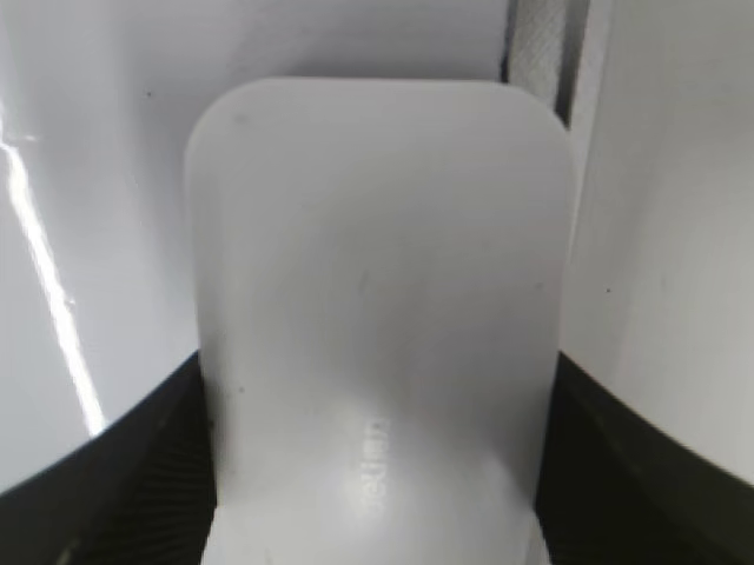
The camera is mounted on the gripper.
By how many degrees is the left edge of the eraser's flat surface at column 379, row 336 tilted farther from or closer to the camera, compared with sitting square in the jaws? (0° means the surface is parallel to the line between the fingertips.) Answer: farther by 3 deg
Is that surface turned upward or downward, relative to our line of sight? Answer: down
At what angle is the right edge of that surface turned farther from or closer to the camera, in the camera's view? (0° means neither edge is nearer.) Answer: closer by 1 deg
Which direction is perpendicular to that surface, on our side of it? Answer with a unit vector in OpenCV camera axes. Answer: [-0.02, 0.32, -0.95]
